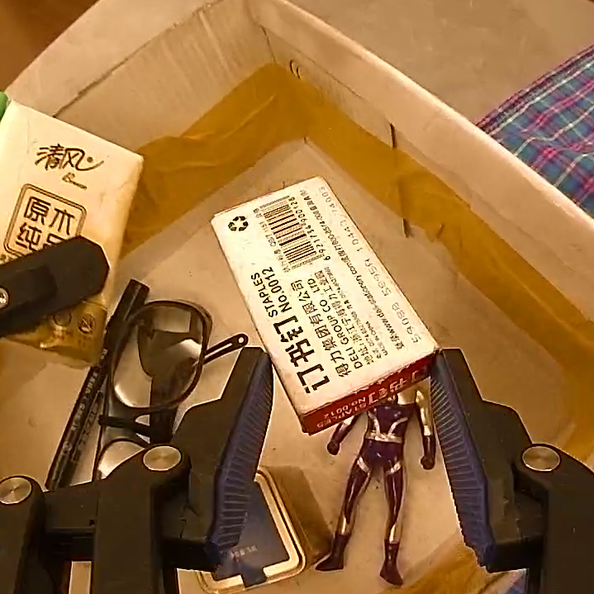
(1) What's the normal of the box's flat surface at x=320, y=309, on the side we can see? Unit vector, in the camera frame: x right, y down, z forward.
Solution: x=-0.13, y=-0.53, z=-0.84
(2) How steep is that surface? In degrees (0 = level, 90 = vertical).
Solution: 15 deg
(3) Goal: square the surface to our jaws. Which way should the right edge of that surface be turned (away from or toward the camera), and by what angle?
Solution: Turn it 3 deg away from the camera
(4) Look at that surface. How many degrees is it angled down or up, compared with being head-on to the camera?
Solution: 31 deg up
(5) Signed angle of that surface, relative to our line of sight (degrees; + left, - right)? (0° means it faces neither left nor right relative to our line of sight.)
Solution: 6
